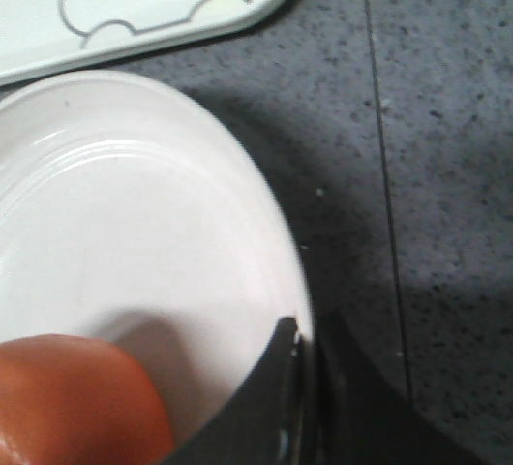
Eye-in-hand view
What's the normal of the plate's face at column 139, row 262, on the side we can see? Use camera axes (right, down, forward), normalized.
x=-0.49, y=-0.14, z=-0.86
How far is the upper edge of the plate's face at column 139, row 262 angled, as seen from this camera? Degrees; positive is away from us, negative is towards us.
7
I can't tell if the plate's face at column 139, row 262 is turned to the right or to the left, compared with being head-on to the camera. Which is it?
Left.
